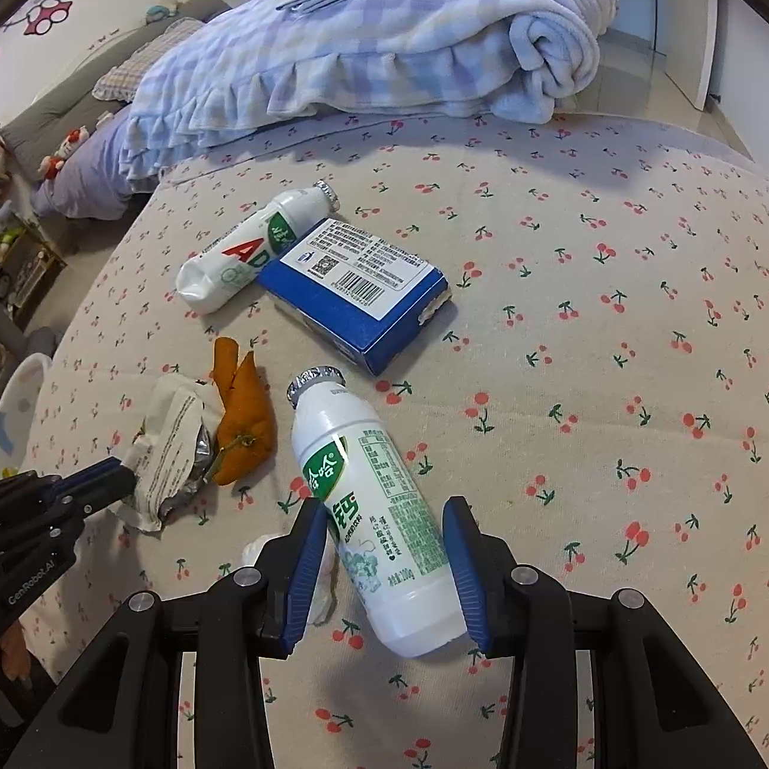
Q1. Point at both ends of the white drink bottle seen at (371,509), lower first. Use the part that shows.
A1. (436,648) and (312,367)

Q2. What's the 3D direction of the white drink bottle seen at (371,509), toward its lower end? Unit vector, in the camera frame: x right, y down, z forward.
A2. (0.39, 0.75, -0.54)

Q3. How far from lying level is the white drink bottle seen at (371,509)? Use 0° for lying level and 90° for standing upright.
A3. 5°

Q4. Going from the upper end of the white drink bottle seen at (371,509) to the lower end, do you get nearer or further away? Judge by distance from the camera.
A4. nearer

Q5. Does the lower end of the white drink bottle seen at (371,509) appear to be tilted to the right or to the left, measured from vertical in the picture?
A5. right

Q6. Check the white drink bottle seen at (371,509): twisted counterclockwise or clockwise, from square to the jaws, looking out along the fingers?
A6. CCW

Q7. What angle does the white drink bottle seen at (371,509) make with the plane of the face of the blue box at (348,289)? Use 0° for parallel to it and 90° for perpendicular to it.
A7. 5°

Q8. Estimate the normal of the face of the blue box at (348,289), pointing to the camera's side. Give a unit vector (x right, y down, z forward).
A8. (-0.22, -0.40, -0.89)

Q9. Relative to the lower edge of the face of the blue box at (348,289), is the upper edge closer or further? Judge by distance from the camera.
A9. further

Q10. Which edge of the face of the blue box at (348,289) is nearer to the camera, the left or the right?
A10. right

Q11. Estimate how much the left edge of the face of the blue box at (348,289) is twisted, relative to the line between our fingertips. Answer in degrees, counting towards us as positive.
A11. -13

